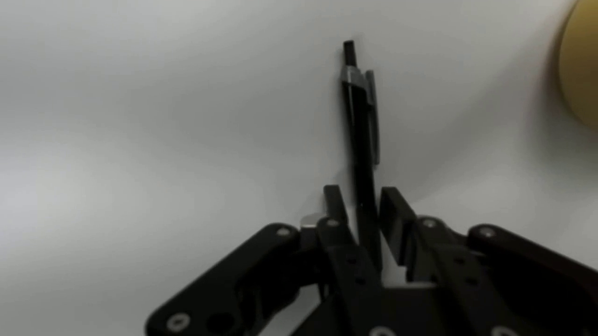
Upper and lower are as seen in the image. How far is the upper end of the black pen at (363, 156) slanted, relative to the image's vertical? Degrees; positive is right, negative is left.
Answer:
-4
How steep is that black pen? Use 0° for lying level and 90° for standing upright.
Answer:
1°.
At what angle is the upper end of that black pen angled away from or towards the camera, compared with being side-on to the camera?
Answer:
23° towards.
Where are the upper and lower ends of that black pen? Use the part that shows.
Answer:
(355, 39) and (371, 271)
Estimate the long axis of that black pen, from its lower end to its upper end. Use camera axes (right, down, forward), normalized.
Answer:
[-0.13, -0.92, -0.37]
